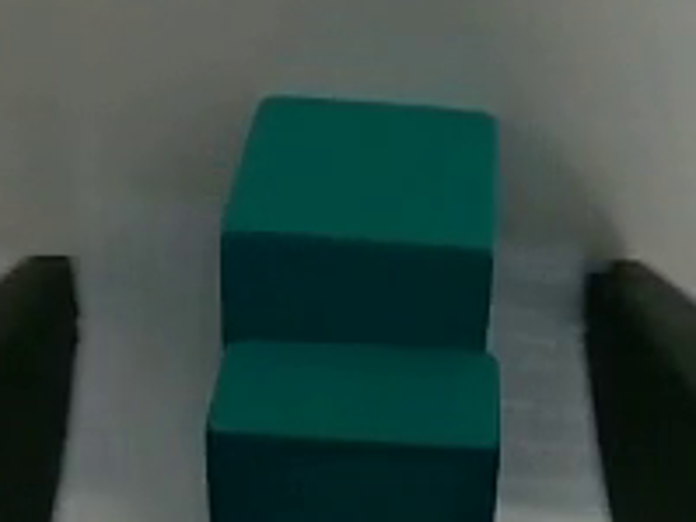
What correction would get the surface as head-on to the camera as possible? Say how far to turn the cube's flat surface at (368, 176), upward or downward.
turn it down by 58°

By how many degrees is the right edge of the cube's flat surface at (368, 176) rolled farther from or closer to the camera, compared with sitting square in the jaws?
farther by 2°

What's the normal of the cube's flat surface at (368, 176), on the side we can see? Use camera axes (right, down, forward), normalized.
x=0.03, y=-0.82, z=-0.57

